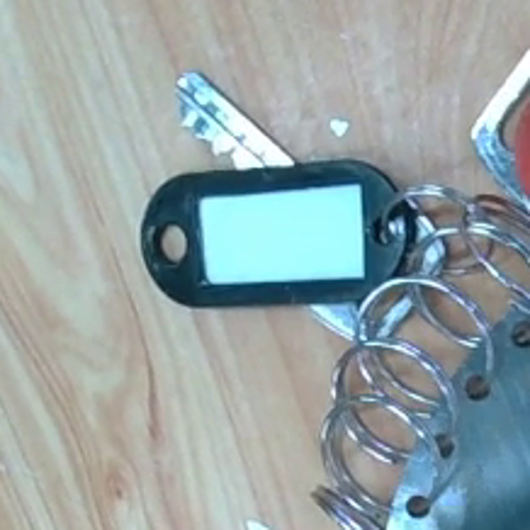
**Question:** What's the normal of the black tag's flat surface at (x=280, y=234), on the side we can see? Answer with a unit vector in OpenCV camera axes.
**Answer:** x=-0.41, y=-0.01, z=-0.91

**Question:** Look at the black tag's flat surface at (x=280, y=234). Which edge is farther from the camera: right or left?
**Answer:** Left.

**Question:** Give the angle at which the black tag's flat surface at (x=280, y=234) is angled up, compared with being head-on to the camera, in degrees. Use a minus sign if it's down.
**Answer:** 3

